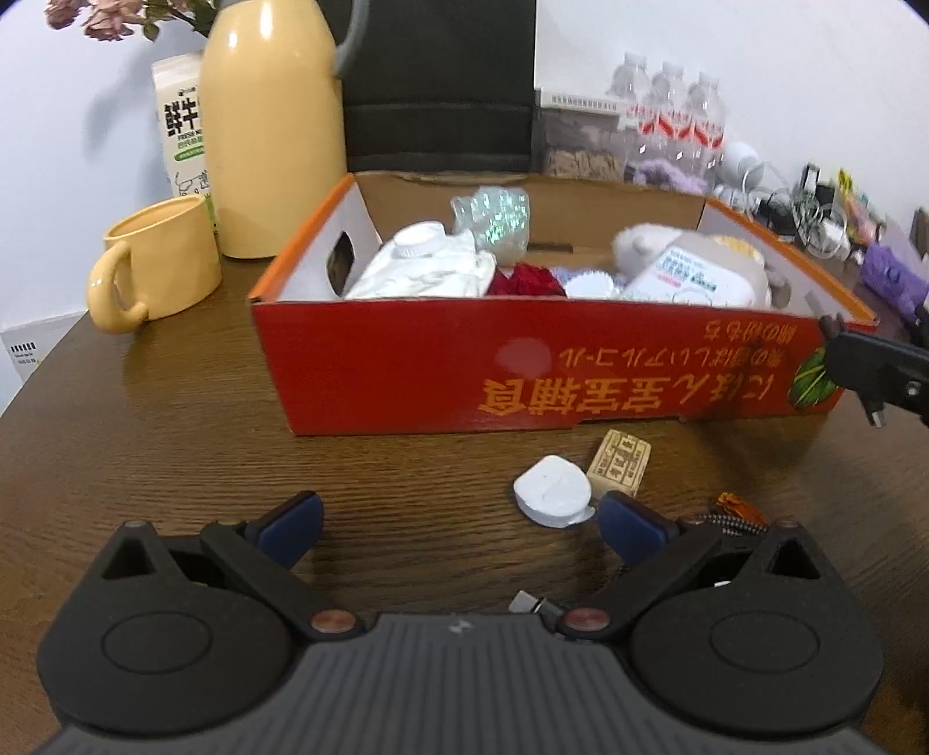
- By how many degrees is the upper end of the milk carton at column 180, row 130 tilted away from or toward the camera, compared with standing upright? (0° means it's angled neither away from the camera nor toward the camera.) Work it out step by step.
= Ends: upper column 174, row 56; lower column 192, row 205
Axis, lower to upper (right, down, forward): (-0.01, -0.81, -0.59)
Up: (0.01, -0.78, -0.62)
Result: away from the camera by 3 deg
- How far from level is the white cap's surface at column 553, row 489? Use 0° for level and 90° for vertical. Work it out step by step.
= Normal (right, down, forward): (-0.06, -0.76, -0.64)
Up: (0.01, -0.78, -0.62)
Result: 4 deg
